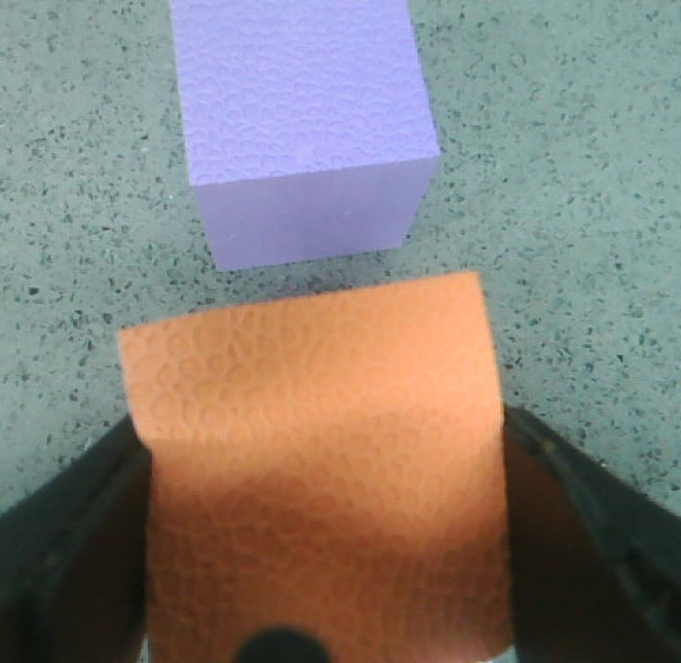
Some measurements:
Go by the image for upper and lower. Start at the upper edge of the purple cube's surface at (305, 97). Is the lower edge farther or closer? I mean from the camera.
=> Closer
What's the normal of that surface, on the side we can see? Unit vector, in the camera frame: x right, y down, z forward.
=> [0.06, -0.27, -0.96]
